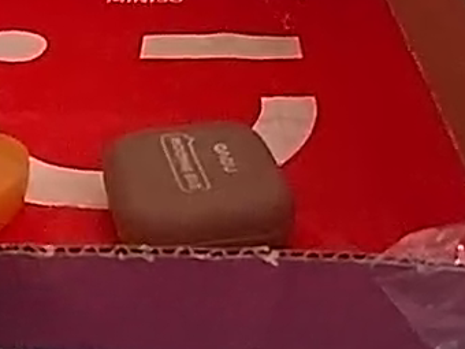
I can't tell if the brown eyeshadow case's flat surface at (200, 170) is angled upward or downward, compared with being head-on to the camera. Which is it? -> Up.
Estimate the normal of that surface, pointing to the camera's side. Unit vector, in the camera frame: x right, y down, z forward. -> x=0.04, y=-0.82, z=-0.57
